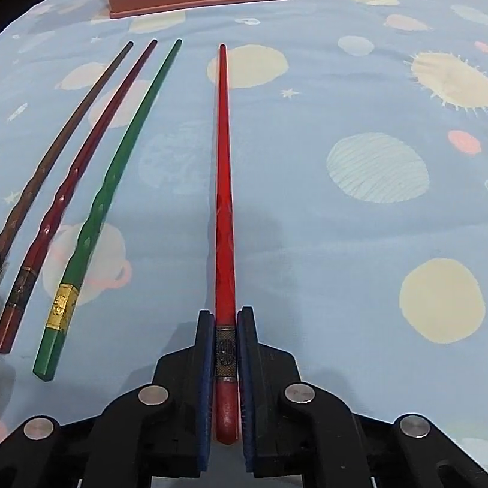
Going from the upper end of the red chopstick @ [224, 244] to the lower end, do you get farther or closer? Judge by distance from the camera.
Closer.

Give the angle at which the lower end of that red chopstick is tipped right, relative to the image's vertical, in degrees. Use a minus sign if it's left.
1

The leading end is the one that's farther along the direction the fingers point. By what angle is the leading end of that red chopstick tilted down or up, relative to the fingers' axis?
Up by 38 degrees.

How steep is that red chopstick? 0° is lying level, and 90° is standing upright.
2 degrees.

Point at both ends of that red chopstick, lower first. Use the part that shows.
[228, 444] and [222, 44]

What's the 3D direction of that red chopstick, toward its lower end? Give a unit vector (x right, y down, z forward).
x=0.04, y=0.82, z=-0.57

